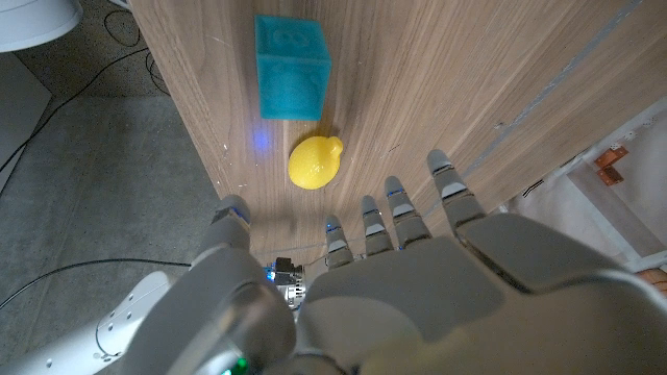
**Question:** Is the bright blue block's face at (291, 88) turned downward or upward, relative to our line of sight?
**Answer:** downward

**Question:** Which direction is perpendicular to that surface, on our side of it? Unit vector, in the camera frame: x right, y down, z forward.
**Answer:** [0.15, 0.80, -0.58]

